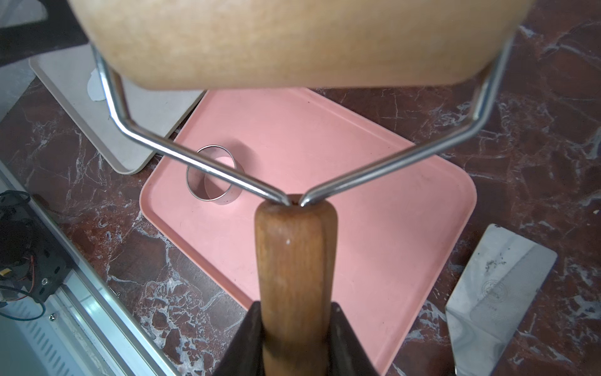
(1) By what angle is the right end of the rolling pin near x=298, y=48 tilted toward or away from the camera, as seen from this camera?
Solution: 2° toward the camera
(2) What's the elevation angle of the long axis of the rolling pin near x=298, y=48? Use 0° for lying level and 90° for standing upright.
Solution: 7°
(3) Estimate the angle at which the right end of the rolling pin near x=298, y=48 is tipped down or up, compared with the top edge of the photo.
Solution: 2° up
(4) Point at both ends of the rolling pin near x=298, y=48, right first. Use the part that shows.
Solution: x=517, y=42 and x=90, y=53
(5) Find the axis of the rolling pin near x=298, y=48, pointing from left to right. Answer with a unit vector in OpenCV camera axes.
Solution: x=1.00, y=0.01, z=-0.02
